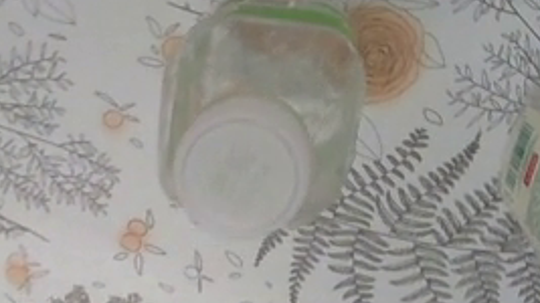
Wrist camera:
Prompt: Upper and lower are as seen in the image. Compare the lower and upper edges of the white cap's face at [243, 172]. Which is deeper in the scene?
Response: Lower

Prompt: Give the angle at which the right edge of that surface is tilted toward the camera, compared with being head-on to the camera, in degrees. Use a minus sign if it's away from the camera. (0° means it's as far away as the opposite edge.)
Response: 4

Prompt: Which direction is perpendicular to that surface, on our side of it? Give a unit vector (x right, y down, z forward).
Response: x=-0.03, y=0.27, z=-0.96

